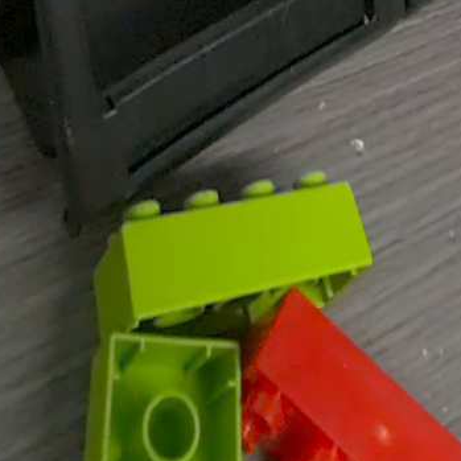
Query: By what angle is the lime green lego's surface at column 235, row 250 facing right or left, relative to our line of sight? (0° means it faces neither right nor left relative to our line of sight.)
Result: right by 20 degrees
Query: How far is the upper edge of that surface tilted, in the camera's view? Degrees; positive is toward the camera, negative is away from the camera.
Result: -18
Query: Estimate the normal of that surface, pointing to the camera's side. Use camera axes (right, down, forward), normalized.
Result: (0.33, -0.31, -0.89)
